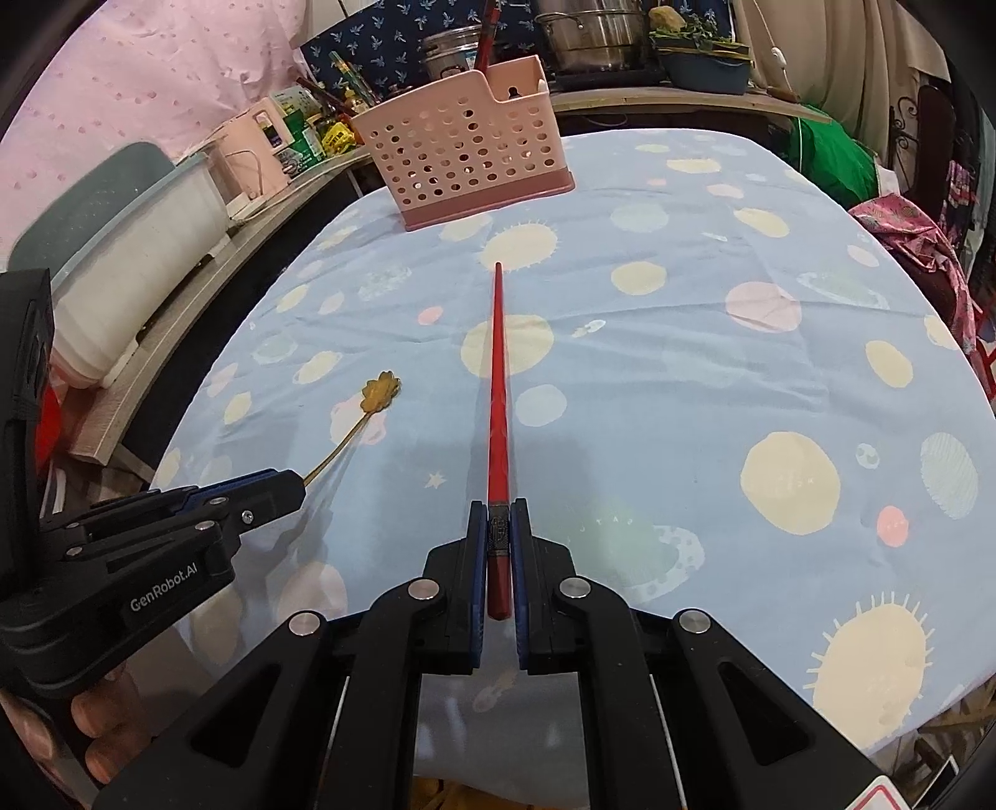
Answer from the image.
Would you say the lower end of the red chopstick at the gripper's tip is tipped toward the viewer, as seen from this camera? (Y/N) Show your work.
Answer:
Ends: lower (499, 619); upper (498, 263)
Axis, upper to lower (right, down, forward): [0.00, 0.66, -0.75]
Result: Y
